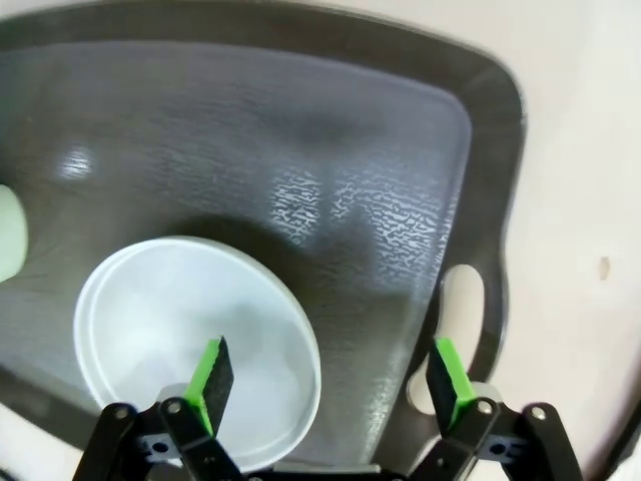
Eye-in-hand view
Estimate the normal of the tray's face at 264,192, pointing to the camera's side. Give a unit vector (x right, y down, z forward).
[-0.04, 0.15, -0.99]

